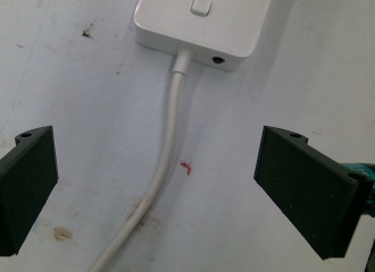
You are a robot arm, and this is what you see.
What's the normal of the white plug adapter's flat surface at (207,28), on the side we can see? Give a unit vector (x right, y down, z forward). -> (0.14, -0.06, -0.99)
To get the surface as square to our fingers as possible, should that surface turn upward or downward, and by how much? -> Turn it 21° downward.
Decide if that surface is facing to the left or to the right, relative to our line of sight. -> To the right.
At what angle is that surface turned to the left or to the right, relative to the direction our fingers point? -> 5° to the left.
